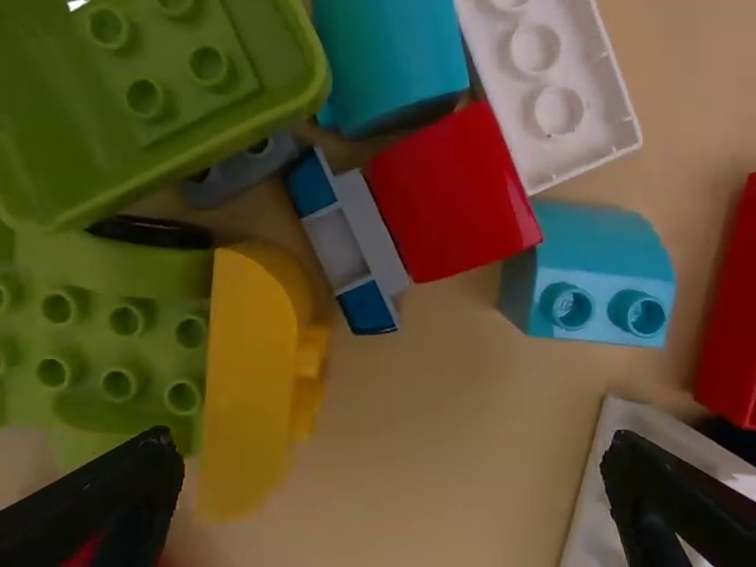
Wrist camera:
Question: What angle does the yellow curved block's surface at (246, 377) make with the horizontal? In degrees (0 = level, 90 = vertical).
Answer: 3 deg.

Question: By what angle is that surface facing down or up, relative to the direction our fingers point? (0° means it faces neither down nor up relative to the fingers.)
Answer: Up by 18 deg.

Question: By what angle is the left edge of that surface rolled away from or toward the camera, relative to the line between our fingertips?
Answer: Toward the camera by 3 deg.

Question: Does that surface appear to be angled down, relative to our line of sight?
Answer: Yes.

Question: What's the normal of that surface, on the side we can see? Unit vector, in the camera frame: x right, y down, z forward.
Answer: (0.03, 0.14, -0.99)

